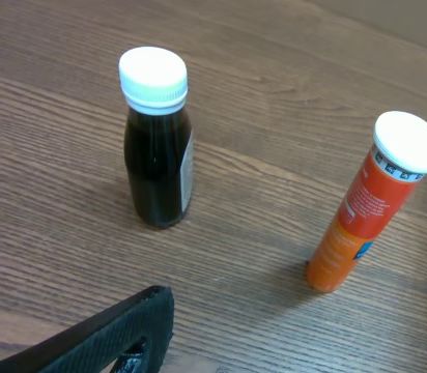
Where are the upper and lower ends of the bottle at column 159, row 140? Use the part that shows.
column 151, row 47 and column 166, row 227
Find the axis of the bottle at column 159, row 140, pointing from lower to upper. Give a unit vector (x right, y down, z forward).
[0.03, -0.74, -0.68]
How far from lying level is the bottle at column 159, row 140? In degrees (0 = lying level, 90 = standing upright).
81 degrees
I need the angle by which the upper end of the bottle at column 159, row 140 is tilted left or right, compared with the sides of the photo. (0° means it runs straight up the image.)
left by 5 degrees
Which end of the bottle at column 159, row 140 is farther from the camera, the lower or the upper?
lower
